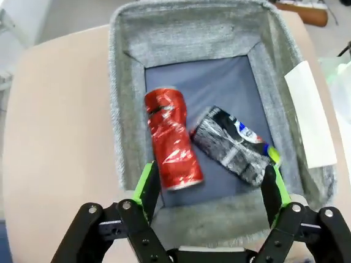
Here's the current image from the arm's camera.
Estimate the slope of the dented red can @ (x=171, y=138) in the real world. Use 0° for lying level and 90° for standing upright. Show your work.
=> Ends: upper (x=160, y=88); lower (x=183, y=188)
Axis, lower to upper (right, down, forward): (-0.21, -0.94, 0.26)
Up: (-0.10, -0.25, -0.96)
Result: 0°
